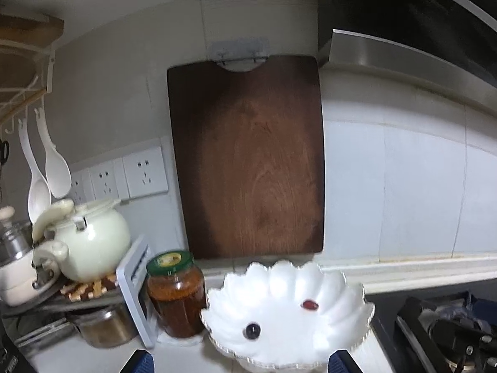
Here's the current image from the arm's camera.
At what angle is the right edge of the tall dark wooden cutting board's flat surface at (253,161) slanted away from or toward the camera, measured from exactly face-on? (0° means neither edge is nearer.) 1 deg away
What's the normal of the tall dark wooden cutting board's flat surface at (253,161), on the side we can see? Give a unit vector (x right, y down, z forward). x=-0.01, y=0.16, z=-0.99
